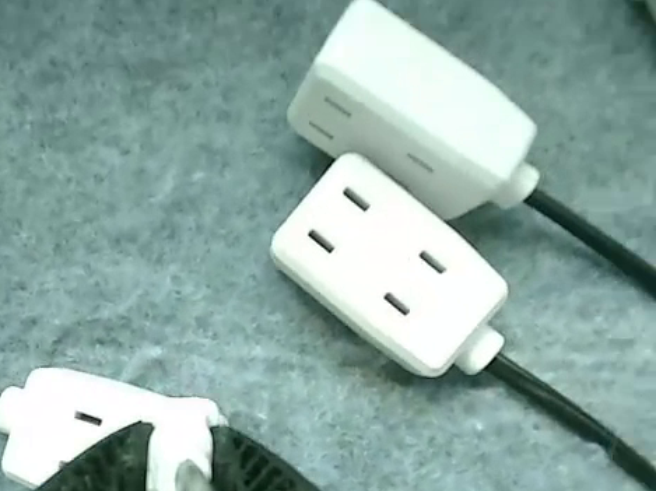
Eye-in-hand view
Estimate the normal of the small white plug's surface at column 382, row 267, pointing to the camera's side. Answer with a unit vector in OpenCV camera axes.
x=0.11, y=-0.18, z=-0.98
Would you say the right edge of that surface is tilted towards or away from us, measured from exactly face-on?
Away from us
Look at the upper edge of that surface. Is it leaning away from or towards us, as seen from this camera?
Away from us
